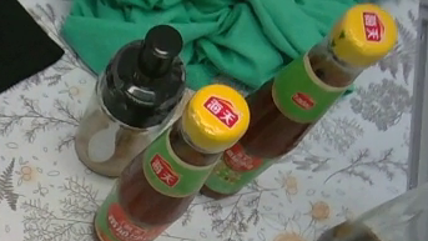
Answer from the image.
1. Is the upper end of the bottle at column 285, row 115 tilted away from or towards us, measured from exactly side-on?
towards
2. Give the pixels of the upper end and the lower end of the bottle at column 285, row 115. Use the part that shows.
column 383, row 9 and column 209, row 199
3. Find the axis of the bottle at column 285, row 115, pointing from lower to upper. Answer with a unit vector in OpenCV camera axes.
x=0.39, y=-0.58, z=-0.71
